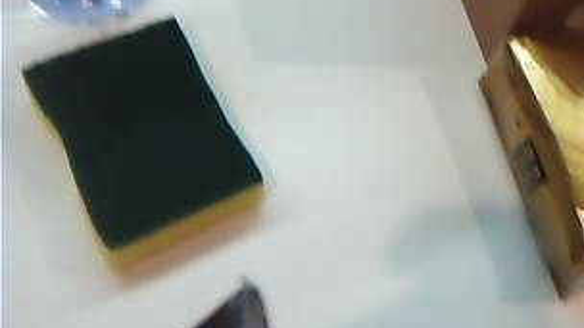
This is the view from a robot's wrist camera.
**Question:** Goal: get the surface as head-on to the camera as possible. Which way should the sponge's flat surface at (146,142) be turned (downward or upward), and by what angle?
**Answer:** turn it 22 degrees downward

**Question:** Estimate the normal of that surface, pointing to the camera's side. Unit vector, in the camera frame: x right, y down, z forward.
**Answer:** (0.07, -0.35, -0.93)

